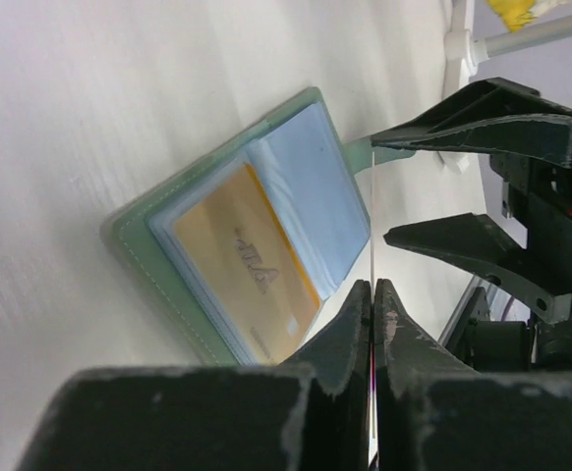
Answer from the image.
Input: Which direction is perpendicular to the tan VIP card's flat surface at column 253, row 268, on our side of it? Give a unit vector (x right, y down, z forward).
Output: (0.78, -0.10, -0.61)
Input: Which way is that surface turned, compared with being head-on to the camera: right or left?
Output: Right.
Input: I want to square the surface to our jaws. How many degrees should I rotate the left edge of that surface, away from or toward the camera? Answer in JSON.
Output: {"turn": "away", "degrees": 64}
